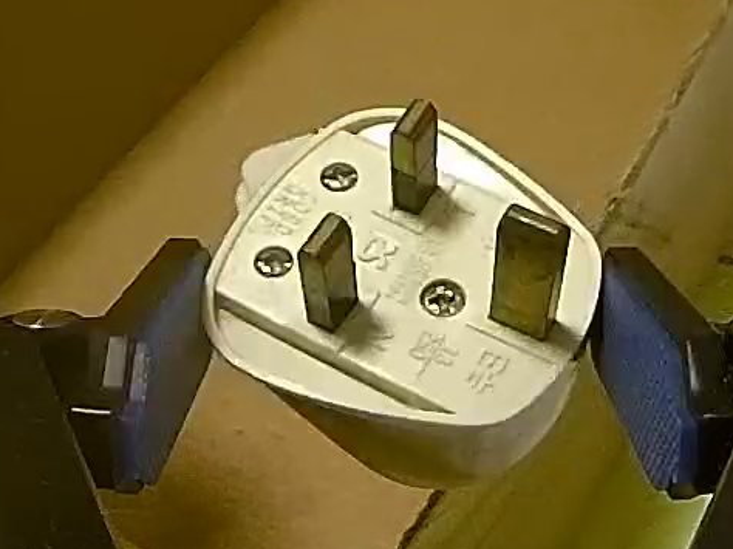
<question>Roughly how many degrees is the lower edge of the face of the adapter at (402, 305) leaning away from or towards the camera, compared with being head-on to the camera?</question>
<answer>towards by 29 degrees</answer>
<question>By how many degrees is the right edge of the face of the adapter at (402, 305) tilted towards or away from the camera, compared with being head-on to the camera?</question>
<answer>towards by 4 degrees</answer>
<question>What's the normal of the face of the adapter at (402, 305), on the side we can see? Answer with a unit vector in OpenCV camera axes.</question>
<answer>(-0.09, -0.51, -0.85)</answer>
